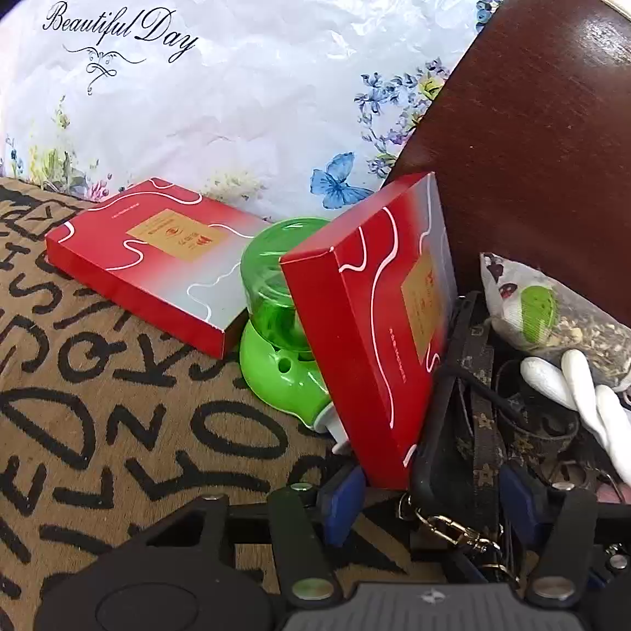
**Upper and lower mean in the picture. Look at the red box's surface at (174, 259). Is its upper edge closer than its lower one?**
Nope.

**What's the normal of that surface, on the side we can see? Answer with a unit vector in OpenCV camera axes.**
(0.23, -0.74, -0.63)

